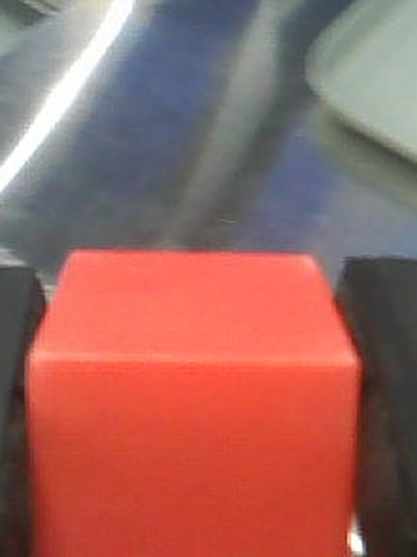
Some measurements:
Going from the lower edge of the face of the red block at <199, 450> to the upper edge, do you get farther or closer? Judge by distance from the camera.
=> closer
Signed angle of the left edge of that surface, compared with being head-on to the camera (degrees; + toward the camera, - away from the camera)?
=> 5
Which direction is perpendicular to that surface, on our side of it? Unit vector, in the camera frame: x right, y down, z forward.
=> x=0.08, y=0.44, z=-0.89
